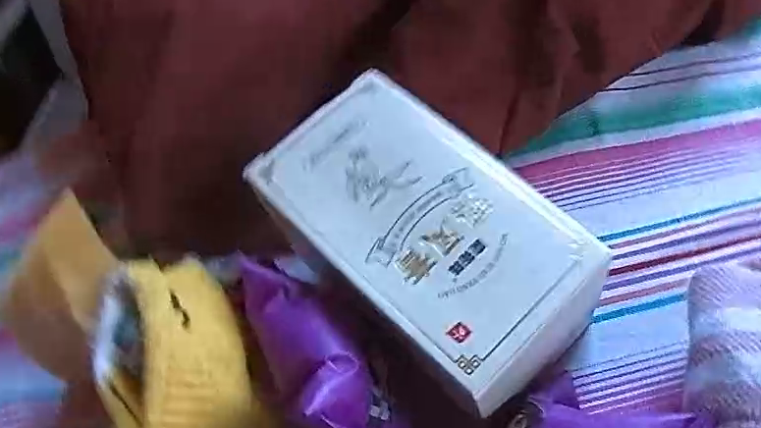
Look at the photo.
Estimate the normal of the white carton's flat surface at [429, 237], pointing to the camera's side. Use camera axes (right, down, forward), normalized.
(-0.22, -0.49, -0.84)
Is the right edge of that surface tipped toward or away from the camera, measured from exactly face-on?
Toward.
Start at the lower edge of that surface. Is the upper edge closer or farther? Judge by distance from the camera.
Farther.
